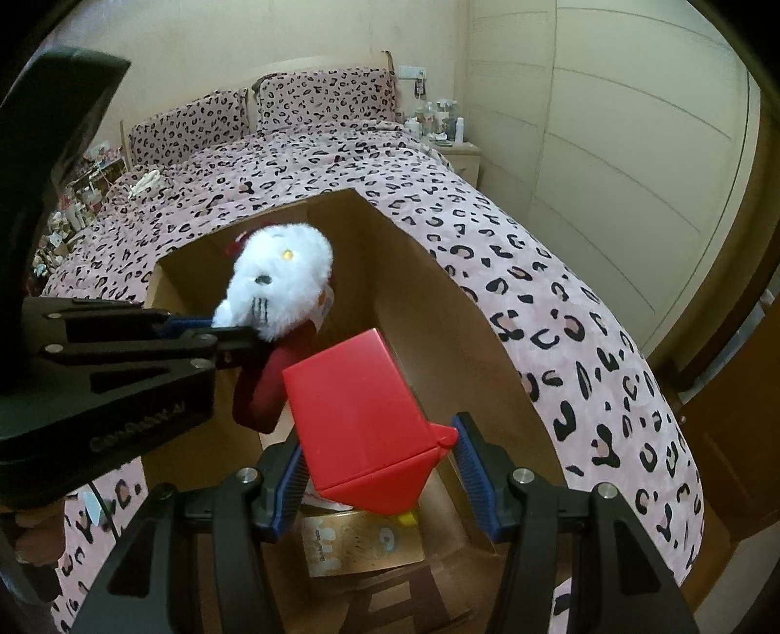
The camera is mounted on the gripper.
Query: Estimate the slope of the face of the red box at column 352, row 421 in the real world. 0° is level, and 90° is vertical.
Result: 20 degrees.
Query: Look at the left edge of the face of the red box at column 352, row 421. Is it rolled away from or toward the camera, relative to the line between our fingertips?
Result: Away.
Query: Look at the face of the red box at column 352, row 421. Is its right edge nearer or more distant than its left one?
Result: Nearer.
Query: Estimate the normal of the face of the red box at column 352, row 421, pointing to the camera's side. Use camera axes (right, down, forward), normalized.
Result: x=-0.13, y=-0.43, z=-0.89
